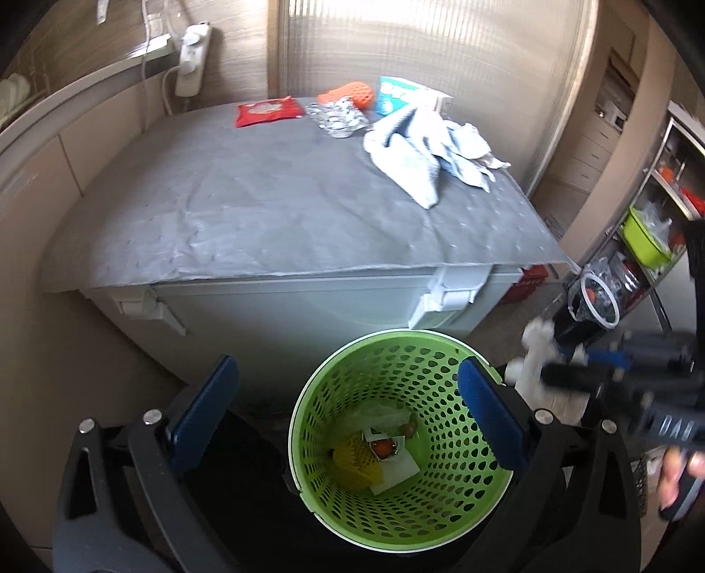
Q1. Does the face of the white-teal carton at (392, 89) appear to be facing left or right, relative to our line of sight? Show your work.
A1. Normal (right, down, forward): x=-0.81, y=0.39, z=-0.44
Result: left

